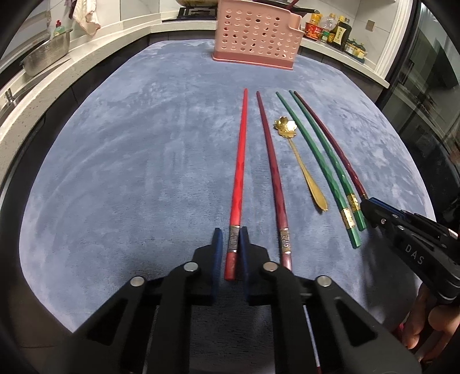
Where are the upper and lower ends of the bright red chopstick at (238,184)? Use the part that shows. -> (245,88) and (229,280)
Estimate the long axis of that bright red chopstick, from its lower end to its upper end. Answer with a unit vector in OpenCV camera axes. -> [0.10, -0.85, 0.52]
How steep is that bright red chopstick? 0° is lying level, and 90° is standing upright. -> 0 degrees
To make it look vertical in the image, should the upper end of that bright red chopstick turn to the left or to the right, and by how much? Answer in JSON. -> {"turn": "left", "degrees": 5}
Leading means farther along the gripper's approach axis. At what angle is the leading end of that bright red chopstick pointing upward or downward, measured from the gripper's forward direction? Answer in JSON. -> {"direction": "up", "degrees": 43}
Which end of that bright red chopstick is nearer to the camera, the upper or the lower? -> lower
